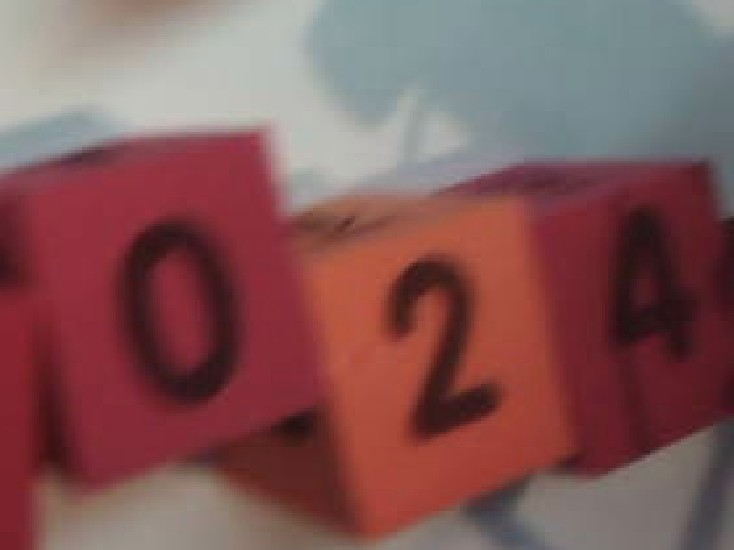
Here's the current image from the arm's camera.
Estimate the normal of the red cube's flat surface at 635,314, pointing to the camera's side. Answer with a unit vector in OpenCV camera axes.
[0.61, 0.05, -0.79]
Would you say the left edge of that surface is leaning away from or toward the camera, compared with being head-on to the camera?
toward
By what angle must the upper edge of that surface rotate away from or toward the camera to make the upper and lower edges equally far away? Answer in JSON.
{"turn": "away", "degrees": 5}
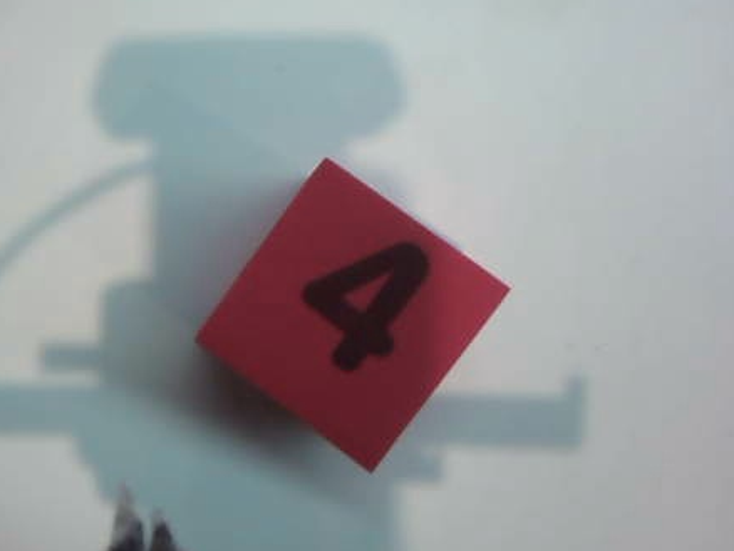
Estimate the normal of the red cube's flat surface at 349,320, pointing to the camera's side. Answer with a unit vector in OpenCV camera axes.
[0.12, 0.02, -0.99]
